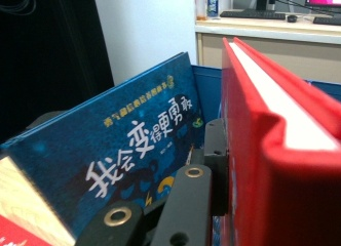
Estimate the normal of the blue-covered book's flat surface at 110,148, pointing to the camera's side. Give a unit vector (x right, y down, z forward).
(0.80, 0.07, -0.60)

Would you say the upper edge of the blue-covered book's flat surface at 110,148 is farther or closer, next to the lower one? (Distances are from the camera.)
closer

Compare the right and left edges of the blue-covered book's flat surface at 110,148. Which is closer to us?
the left edge

